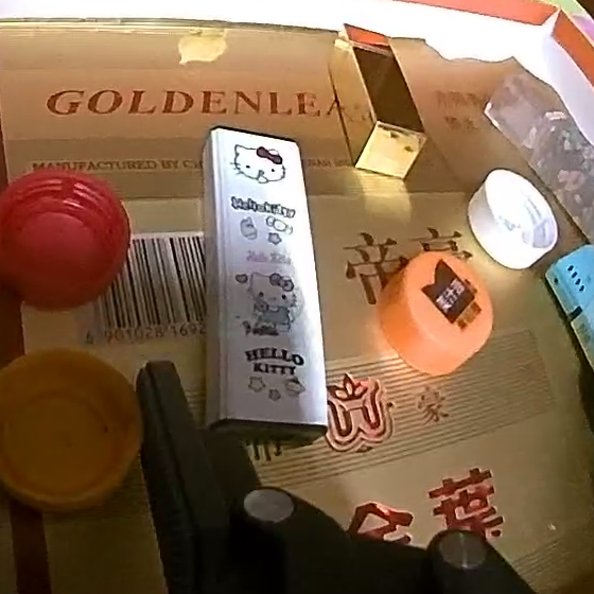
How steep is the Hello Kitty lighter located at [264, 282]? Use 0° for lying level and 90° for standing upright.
4 deg.
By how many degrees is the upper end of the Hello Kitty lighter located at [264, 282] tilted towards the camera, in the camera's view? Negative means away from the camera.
-31
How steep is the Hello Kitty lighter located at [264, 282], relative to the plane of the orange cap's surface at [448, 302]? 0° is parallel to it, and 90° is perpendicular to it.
1 deg.
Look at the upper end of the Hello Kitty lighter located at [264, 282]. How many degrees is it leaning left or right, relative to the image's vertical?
6 deg left.
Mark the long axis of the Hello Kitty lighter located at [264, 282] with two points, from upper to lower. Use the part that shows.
[245, 122] and [275, 442]
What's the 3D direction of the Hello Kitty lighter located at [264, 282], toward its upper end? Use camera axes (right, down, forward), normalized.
(-0.11, -0.88, 0.46)
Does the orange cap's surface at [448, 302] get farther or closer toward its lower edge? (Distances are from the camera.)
Closer.
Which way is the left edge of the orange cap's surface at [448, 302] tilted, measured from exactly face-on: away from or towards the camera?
Towards the camera.
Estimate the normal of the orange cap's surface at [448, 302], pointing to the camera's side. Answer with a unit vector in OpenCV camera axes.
(0.40, -0.44, -0.80)
